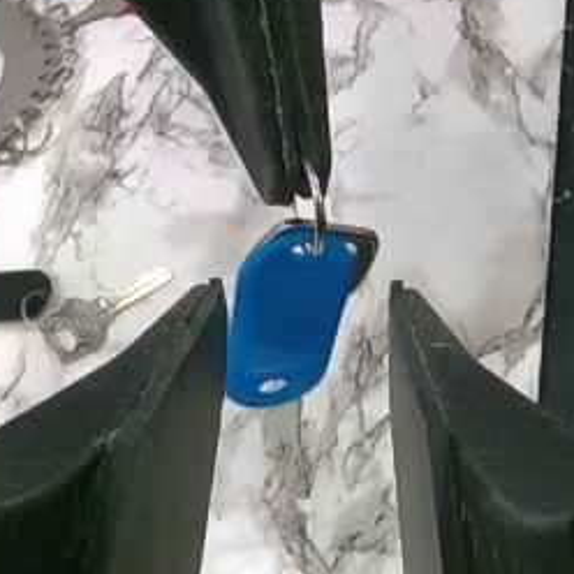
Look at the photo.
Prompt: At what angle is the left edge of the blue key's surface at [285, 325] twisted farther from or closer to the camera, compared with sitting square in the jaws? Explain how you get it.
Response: Normal (right, down, forward): [0.03, 0.56, -0.83]
Line between the fingertips: [1.00, 0.00, -0.07]
Result: closer by 5°

